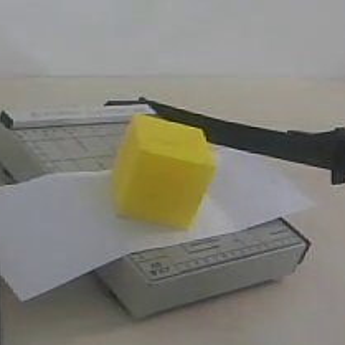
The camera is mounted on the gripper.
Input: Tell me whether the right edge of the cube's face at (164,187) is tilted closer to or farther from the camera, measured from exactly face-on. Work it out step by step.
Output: Normal (right, down, forward): [0.14, 0.53, -0.84]
Result: Farther
